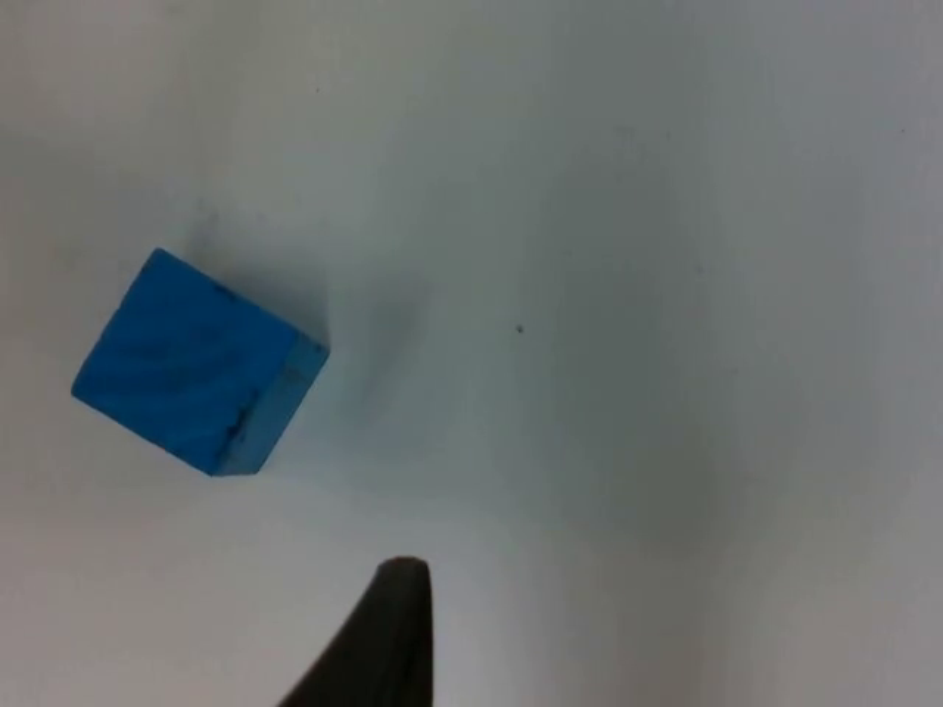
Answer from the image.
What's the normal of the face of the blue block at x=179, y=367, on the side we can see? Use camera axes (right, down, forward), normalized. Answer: [-0.02, -0.14, -0.99]
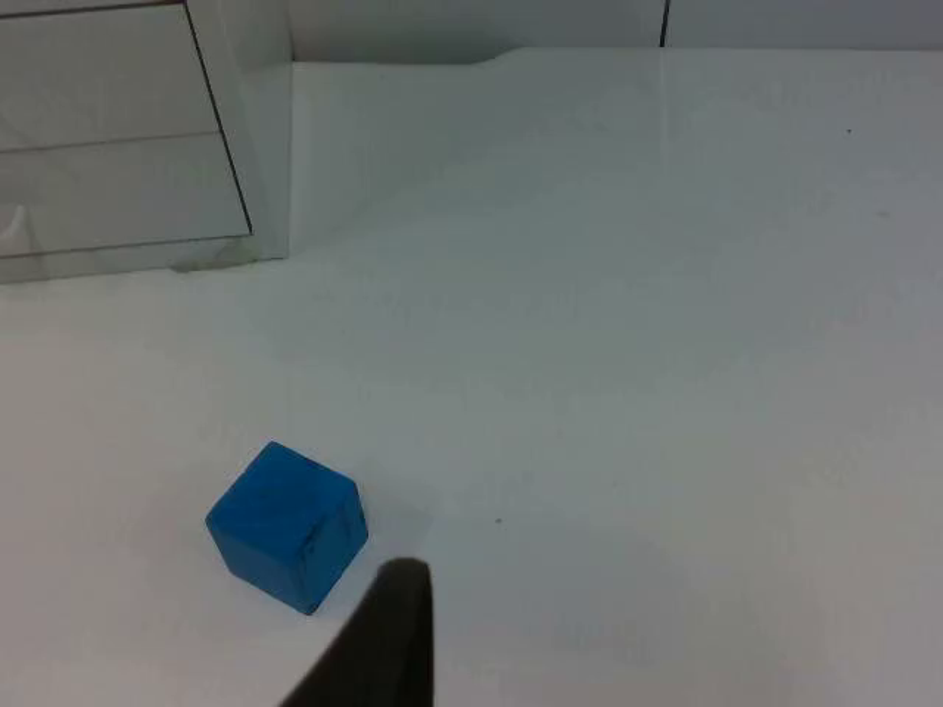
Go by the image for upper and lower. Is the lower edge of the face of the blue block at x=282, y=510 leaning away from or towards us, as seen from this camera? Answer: towards
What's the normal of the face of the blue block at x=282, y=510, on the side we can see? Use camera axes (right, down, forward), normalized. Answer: [-0.03, -0.66, -0.75]
